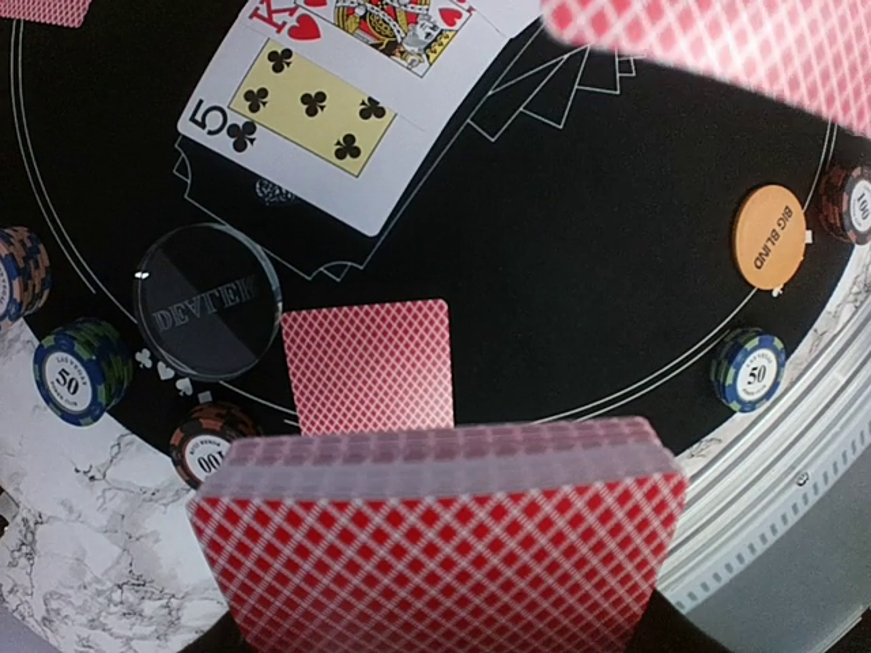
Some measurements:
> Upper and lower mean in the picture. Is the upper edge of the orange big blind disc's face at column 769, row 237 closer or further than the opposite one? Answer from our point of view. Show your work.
Normal (right, down, forward): [0.05, 0.28, -0.96]
Result: closer
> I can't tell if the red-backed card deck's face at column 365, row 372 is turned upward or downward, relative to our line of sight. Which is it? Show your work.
Normal (right, down, forward): [0.08, 0.30, -0.95]
Result: downward
